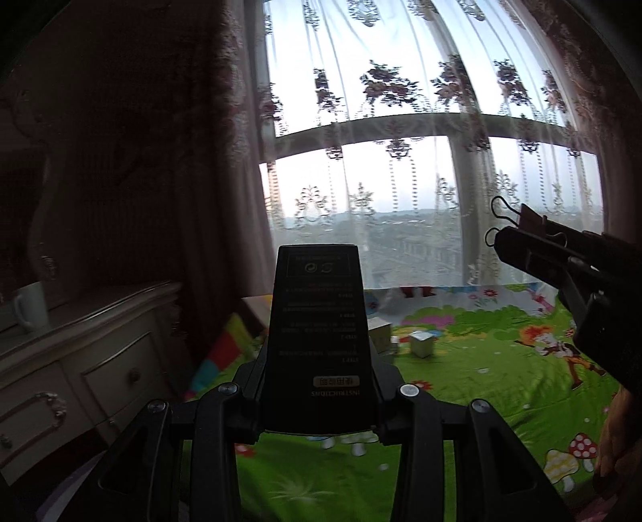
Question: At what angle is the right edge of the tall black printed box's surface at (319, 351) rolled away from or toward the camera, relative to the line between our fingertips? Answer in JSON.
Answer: {"direction": "toward", "degrees": 3}

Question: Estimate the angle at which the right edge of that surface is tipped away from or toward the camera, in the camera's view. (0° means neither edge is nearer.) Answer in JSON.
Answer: {"direction": "toward", "degrees": 1}

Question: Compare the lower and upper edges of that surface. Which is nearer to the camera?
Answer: Lower.

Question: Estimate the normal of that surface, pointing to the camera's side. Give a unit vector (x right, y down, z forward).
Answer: [-0.02, -0.65, -0.76]

